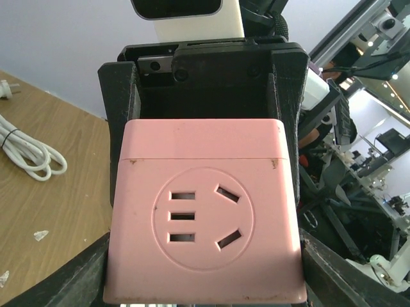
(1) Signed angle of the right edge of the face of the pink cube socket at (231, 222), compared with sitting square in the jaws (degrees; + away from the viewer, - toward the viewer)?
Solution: 1
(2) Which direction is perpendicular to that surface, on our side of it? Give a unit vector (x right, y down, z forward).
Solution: (0.00, -0.36, -0.93)
